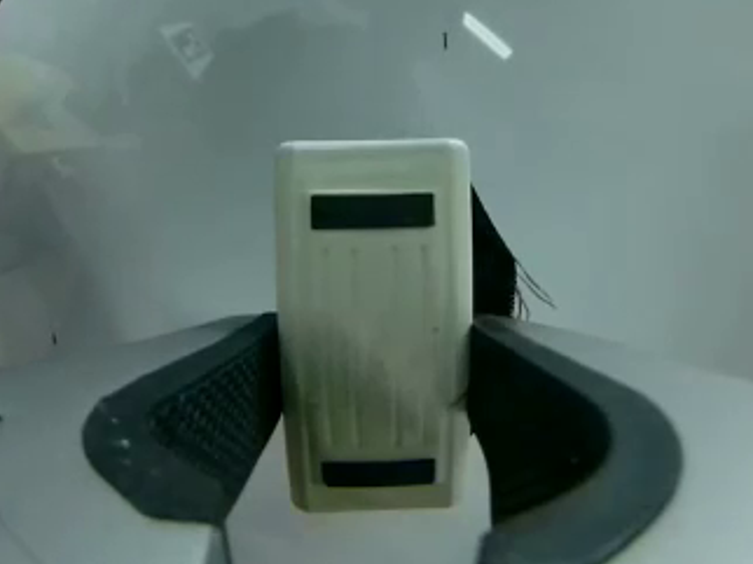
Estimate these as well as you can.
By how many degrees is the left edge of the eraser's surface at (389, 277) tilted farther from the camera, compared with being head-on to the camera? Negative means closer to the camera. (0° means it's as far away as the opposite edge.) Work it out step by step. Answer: Normal (right, down, forward): [0.09, 0.19, -0.98]
Result: -7
